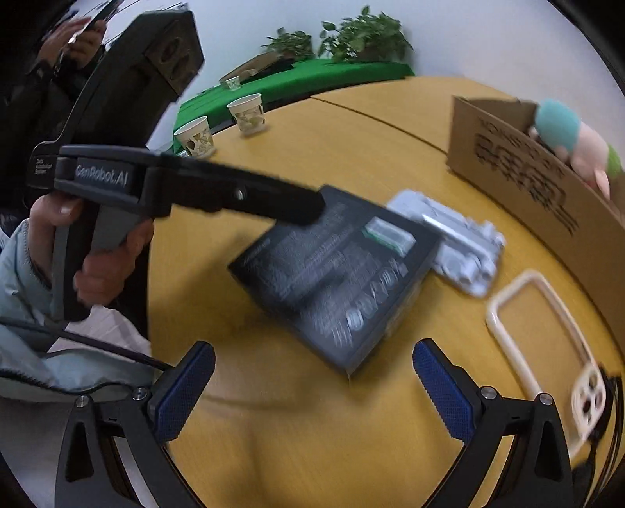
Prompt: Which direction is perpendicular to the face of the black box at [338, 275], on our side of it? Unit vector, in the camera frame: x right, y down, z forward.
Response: [-0.18, -0.60, -0.78]

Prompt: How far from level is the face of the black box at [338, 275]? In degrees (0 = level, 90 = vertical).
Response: 1 degree

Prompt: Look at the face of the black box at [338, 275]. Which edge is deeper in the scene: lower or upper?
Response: The upper edge

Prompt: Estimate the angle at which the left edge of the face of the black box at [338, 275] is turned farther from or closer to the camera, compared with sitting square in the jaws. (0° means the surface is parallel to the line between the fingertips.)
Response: Farther from the camera by 11 degrees

